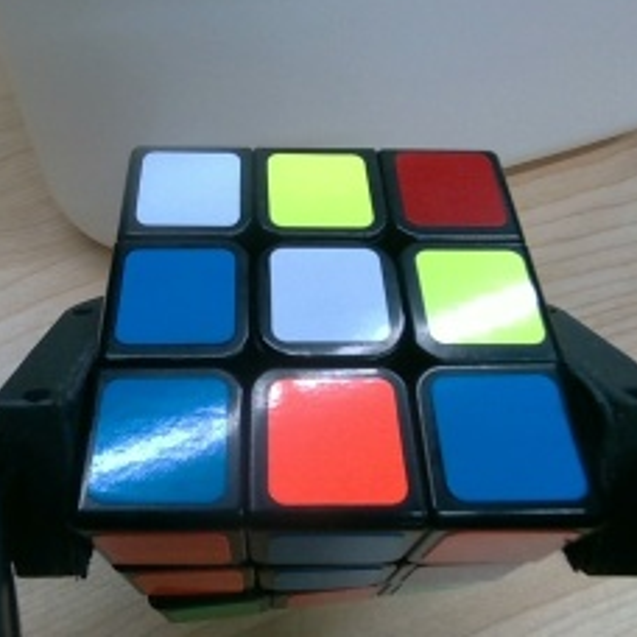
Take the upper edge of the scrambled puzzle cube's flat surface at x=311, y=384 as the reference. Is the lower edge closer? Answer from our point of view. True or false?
true
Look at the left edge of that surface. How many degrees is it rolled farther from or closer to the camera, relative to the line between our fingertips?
1 deg farther from the camera
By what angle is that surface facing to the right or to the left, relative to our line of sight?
5 deg to the right
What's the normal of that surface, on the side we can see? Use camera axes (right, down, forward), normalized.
(0.09, -0.52, -0.85)
